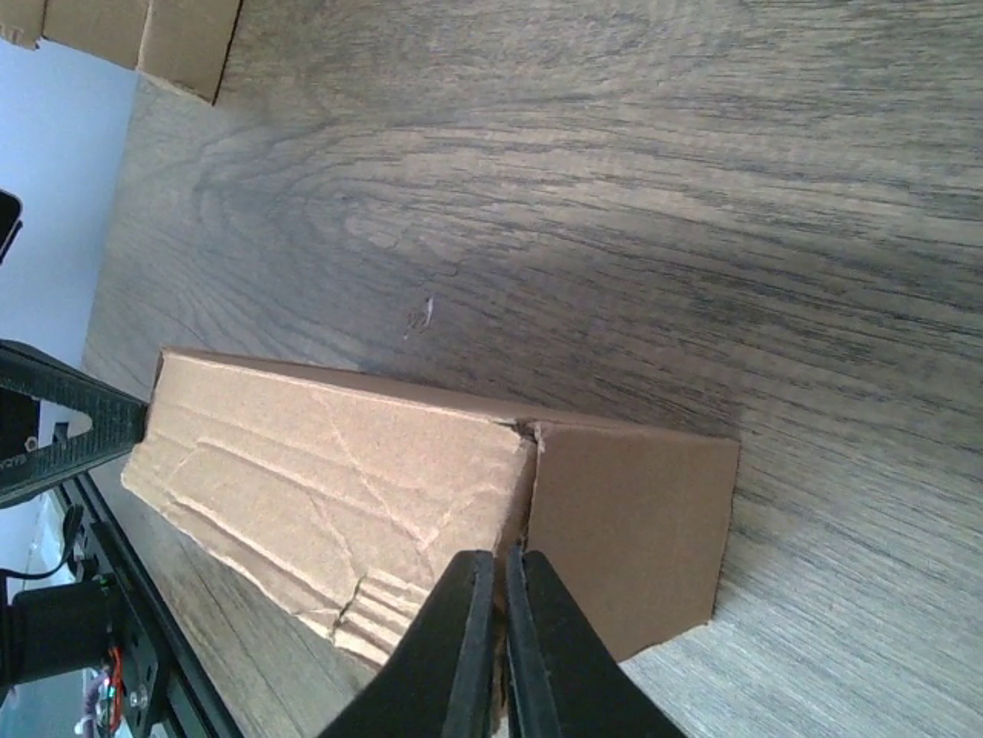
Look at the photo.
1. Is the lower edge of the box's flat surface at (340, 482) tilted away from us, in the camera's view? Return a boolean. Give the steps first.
Normal (right, down, forward): [-0.64, -0.28, -0.71]
Result: False
